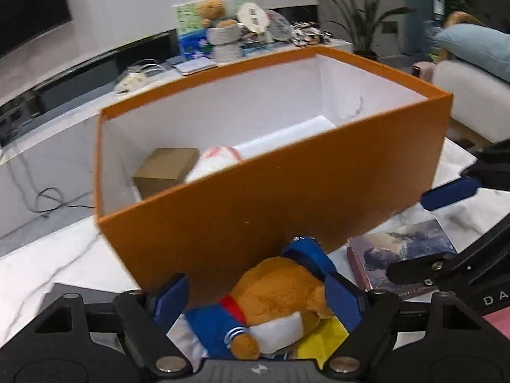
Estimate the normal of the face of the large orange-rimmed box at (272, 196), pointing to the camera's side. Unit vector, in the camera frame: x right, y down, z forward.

x=0.41, y=0.52, z=-0.75

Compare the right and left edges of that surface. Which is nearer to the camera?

The left edge.

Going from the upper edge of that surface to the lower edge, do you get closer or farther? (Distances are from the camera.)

Farther.

